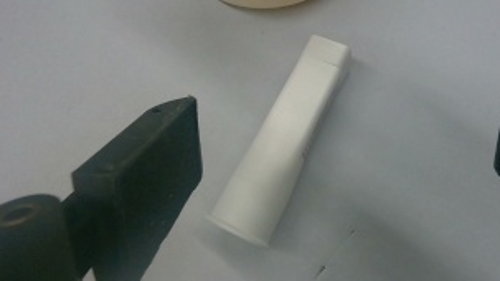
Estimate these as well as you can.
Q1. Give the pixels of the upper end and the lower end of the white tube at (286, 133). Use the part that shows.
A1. (334, 39) and (235, 235)

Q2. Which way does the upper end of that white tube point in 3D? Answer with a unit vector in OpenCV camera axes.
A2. x=0.46, y=-0.86, z=0.20

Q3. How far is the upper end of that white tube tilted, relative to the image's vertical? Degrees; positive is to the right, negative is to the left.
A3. 27

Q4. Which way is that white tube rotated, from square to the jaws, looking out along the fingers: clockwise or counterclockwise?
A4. CW

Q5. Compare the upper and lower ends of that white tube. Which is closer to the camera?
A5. lower

